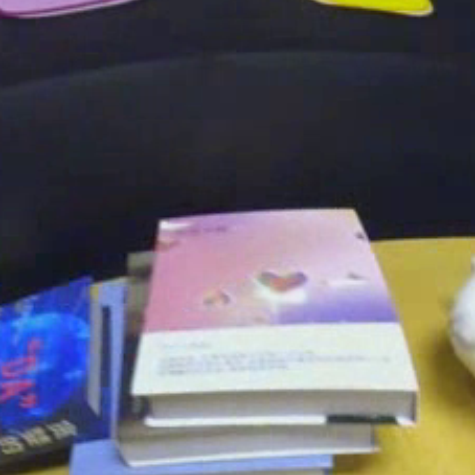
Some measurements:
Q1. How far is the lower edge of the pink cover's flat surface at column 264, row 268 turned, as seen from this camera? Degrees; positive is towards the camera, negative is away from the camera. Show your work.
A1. Normal (right, down, forward): x=-0.13, y=-0.87, z=-0.47
Result: 58

